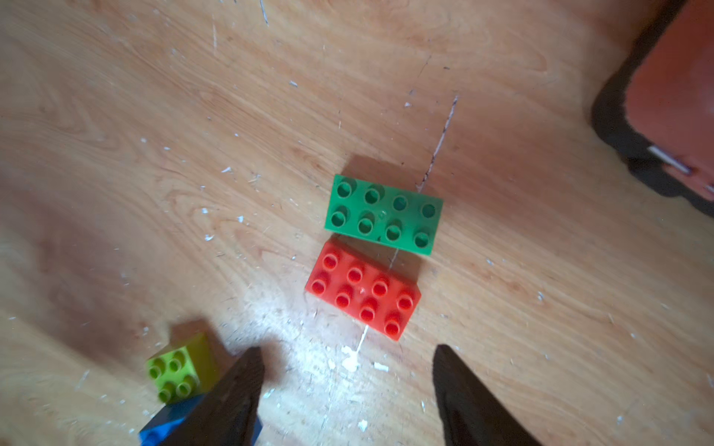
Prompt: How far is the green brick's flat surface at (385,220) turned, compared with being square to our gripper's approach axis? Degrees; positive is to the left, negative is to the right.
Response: 6

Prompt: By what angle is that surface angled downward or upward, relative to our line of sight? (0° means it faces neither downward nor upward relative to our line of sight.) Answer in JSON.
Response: {"direction": "down", "degrees": 3}

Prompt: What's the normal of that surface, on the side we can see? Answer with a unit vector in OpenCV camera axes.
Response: [-0.07, 0.06, -1.00]

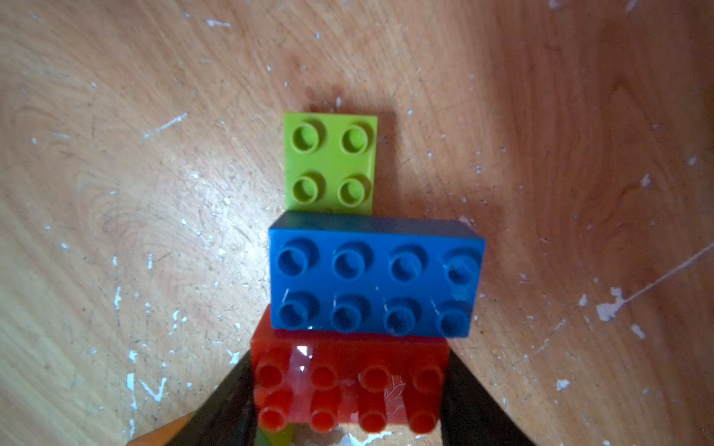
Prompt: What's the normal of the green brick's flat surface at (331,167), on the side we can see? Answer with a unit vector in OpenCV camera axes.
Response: [0.02, 0.29, -0.96]

